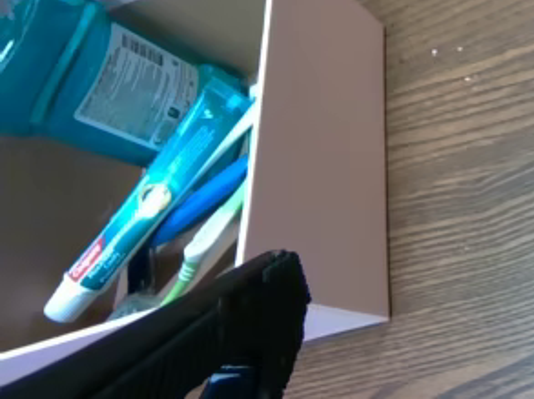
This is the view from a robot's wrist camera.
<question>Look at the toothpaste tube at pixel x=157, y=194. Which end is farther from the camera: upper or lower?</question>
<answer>Lower</answer>
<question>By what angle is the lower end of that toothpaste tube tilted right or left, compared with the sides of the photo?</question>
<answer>39° left</answer>
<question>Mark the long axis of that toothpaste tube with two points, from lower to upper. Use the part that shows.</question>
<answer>x=55, y=320 and x=239, y=91</answer>
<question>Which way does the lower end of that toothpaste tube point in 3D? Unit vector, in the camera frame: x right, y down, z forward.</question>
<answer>[-0.54, 0.81, 0.22]</answer>
